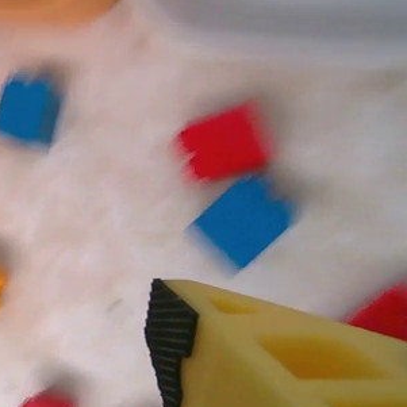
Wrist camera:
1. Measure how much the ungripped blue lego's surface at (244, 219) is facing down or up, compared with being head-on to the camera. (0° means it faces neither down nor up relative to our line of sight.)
up by 4 degrees
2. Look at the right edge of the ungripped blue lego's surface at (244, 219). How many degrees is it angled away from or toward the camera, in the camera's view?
toward the camera by 2 degrees
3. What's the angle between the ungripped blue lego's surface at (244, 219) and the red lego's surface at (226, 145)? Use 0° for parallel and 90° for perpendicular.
1 degree
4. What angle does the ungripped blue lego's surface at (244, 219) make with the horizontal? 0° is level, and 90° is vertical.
0 degrees
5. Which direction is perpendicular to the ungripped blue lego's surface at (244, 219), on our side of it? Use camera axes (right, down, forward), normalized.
(-0.10, -0.10, -0.99)
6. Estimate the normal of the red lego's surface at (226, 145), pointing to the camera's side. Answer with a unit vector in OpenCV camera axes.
(-0.12, -0.10, -0.99)
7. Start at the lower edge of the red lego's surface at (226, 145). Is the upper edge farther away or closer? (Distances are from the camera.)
farther away
